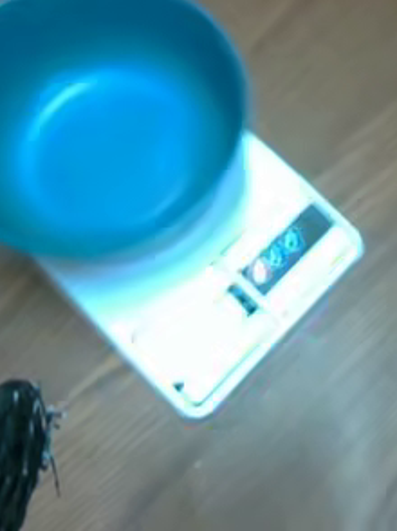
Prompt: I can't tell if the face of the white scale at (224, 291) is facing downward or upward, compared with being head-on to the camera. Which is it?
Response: Up.

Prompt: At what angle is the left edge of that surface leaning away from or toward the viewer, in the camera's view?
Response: 0 degrees.

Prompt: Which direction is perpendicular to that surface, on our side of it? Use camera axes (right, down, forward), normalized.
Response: (-0.04, -0.19, -0.98)

